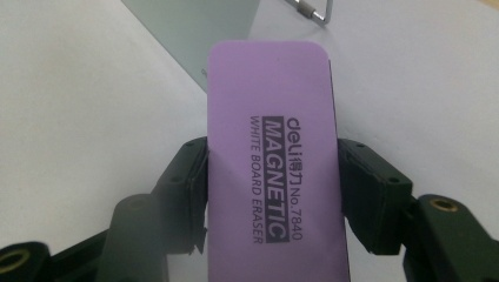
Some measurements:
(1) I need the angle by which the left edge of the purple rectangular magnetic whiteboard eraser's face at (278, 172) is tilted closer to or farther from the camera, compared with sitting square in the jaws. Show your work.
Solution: Normal (right, down, forward): (0.03, -0.17, -0.99)
Line between the fingertips: (1.00, 0.01, 0.01)
Result: closer by 1 degree
